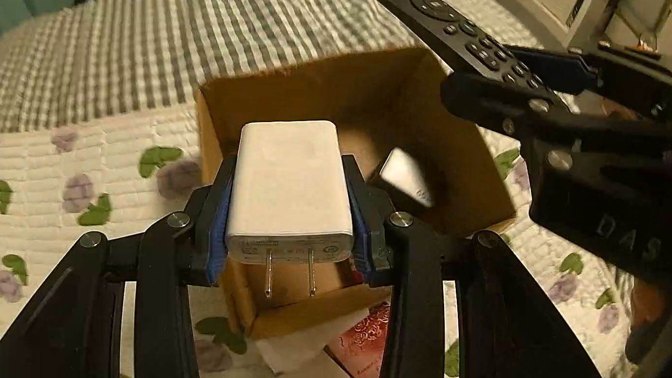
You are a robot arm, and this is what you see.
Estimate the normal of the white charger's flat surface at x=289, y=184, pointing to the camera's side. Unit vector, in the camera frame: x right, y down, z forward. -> (0.11, -0.62, -0.78)
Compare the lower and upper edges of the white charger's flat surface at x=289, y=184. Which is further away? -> The upper edge
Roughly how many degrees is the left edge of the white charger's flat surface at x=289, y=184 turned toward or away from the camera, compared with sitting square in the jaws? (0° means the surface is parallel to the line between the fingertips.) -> 0 degrees
